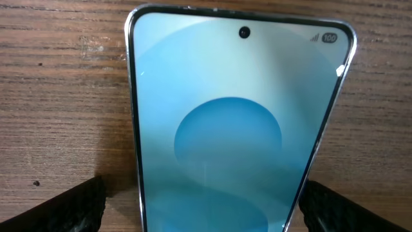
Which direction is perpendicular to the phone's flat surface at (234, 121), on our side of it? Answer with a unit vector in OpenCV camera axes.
(0.03, 0.43, -0.90)
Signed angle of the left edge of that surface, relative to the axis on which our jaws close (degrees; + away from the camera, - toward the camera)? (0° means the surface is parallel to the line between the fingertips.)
-2
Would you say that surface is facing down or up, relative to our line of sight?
down
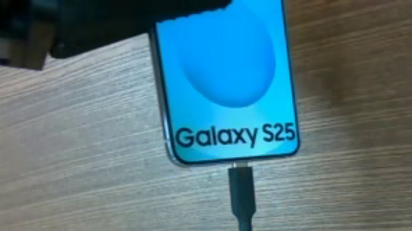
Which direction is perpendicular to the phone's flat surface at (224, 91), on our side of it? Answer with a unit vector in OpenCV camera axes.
(0.17, -0.16, -0.97)
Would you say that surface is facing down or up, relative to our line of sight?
up
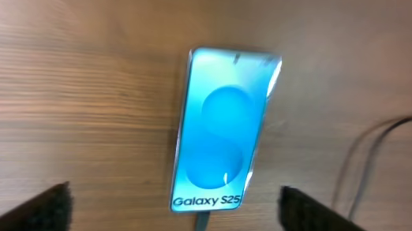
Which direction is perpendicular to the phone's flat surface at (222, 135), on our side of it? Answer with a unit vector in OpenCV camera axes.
(0.28, 0.43, -0.86)
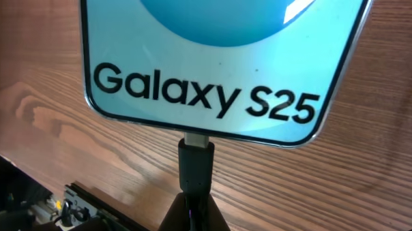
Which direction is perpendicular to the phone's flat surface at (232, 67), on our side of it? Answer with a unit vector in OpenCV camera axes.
(-0.07, 0.35, -0.94)
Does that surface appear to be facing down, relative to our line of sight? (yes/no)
yes
